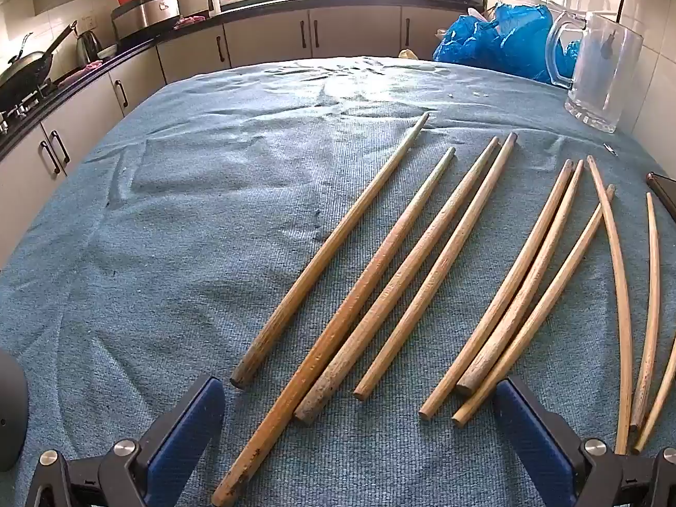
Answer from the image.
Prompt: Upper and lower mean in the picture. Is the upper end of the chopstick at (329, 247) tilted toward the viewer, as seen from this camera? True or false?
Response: False.

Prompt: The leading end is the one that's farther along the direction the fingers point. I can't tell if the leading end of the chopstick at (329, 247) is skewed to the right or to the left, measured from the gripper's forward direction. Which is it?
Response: Right.

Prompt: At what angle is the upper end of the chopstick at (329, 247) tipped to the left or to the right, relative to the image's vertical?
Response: Right by 36°.

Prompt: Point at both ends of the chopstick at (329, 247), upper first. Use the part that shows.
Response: (431, 114) and (236, 386)

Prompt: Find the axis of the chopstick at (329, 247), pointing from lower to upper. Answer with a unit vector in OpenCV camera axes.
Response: x=0.47, y=-0.68, z=0.56

